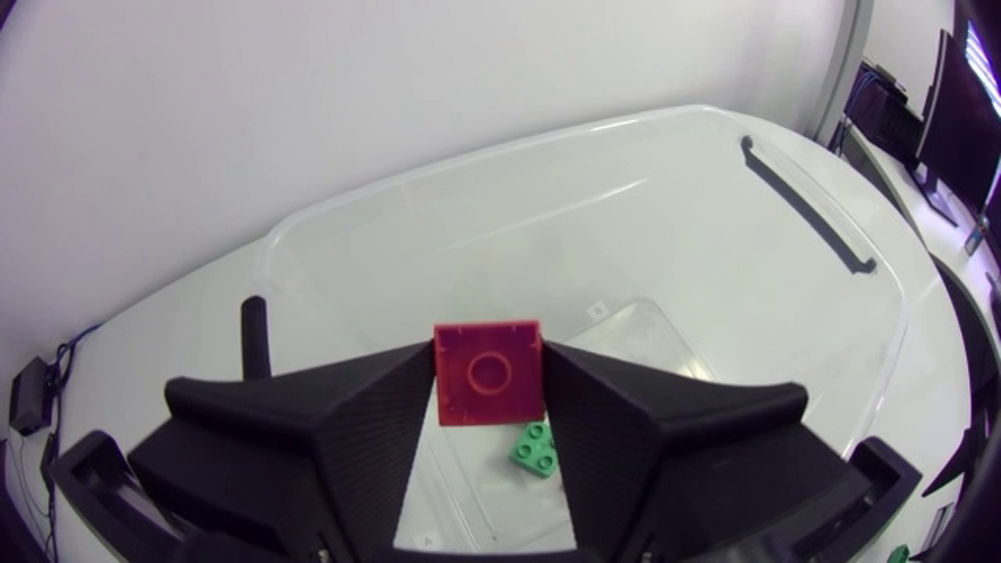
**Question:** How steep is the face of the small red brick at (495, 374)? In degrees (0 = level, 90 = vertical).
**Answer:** 33 degrees.

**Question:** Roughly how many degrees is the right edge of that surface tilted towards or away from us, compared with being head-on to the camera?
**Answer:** 2 degrees away.

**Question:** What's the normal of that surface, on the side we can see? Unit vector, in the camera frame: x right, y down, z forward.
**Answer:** x=0.05, y=-0.06, z=-1.00

